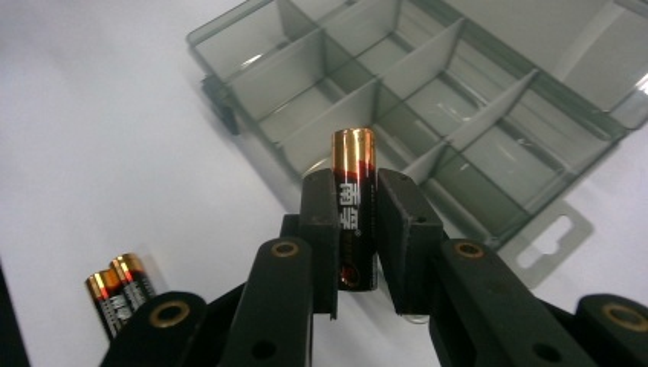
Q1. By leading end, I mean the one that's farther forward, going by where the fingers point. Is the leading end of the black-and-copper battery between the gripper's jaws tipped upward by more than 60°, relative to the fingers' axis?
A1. yes

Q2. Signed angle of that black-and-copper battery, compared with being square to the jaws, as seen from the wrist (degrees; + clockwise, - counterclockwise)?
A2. -2

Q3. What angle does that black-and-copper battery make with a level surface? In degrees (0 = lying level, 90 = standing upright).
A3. 19°

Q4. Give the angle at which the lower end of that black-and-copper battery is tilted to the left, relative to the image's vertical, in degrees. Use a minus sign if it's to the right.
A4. -2

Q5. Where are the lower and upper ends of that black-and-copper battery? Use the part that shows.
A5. (358, 289) and (353, 128)

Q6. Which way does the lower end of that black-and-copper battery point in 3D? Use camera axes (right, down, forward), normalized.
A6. (0.03, 1.00, -0.06)

